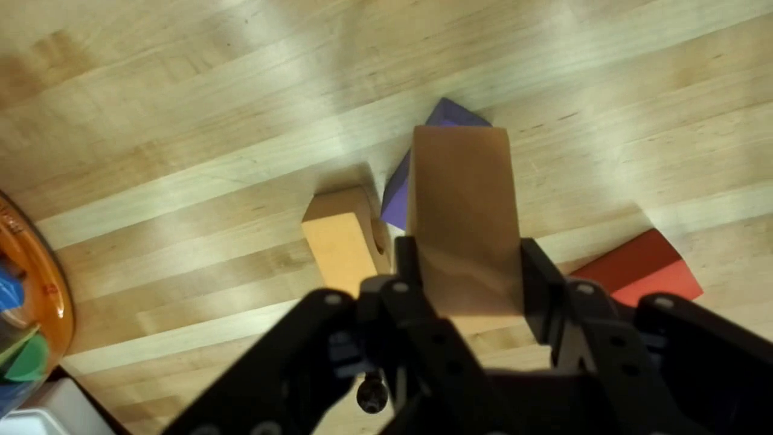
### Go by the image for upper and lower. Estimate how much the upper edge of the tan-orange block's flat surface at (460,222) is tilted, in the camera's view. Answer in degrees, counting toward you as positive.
-19

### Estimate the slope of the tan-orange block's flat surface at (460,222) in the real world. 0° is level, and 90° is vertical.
51 deg

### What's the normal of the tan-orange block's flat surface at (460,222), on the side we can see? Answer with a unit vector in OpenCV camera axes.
[0.01, -0.34, -0.94]

